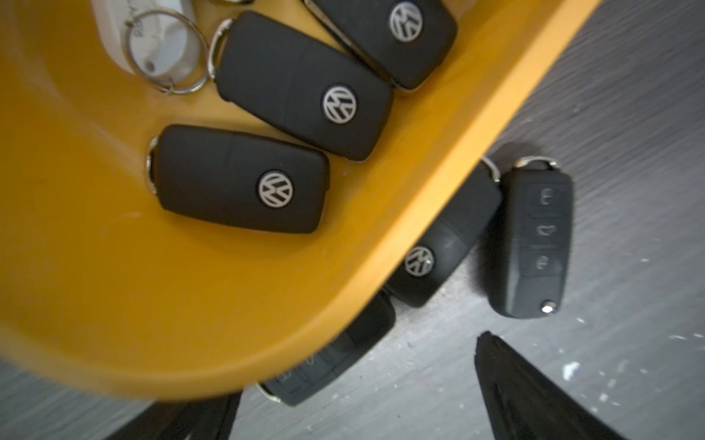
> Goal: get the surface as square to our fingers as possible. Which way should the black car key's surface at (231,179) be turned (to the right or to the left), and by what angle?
turn it 6° left
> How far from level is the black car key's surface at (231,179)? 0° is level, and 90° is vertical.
1°
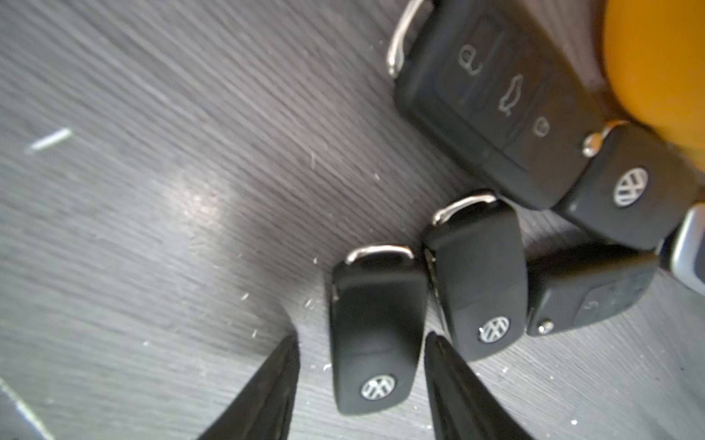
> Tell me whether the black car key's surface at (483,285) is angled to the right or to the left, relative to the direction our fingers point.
right
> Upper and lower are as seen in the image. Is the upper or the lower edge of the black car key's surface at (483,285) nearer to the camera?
upper
